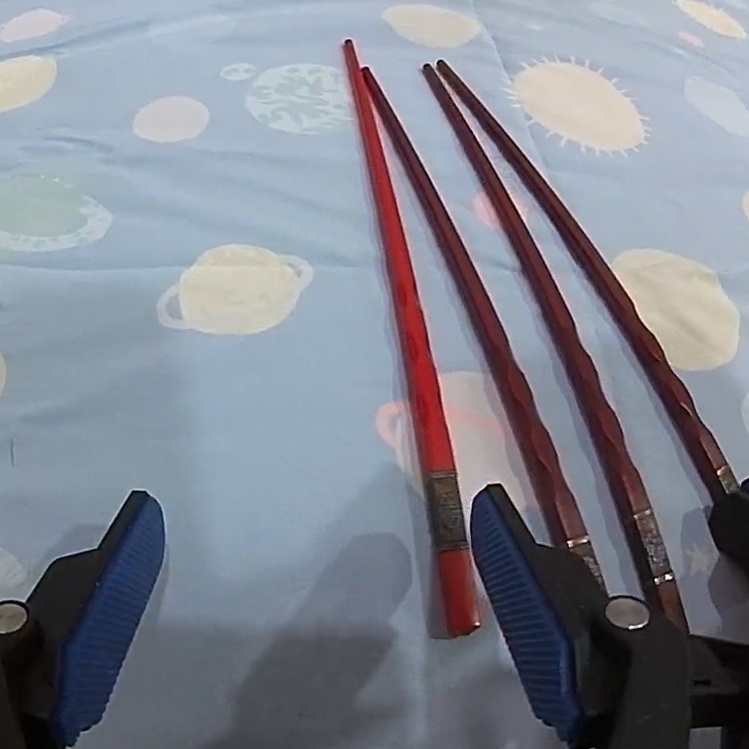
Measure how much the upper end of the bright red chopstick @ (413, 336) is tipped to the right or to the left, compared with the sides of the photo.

11 degrees left

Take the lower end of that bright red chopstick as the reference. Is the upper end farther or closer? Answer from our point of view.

Farther

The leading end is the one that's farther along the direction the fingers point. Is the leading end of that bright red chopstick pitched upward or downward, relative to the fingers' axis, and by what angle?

43 degrees up

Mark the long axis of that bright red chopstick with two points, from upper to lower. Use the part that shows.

(346, 40) and (463, 636)

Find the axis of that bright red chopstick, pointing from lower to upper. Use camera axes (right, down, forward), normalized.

[-0.13, -0.87, 0.47]

